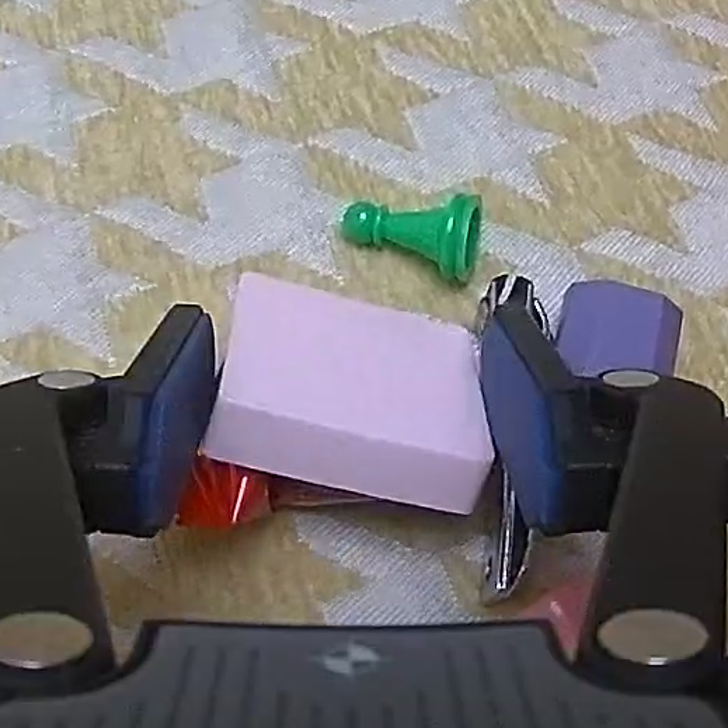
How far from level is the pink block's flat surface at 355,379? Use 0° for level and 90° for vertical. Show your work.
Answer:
Normal (right, down, forward): x=0.26, y=-0.54, z=-0.80
Up: x=0.06, y=-0.40, z=-0.91
Result: 15°.
